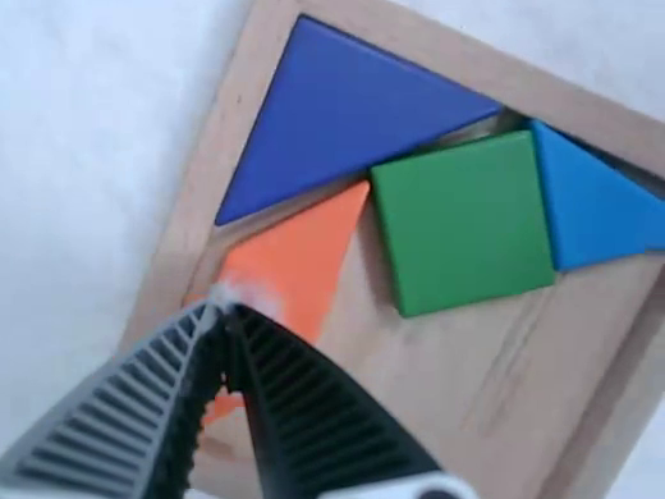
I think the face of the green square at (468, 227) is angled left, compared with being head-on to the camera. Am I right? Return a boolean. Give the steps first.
Normal (right, down, forward): x=0.10, y=0.22, z=-0.97
Result: False
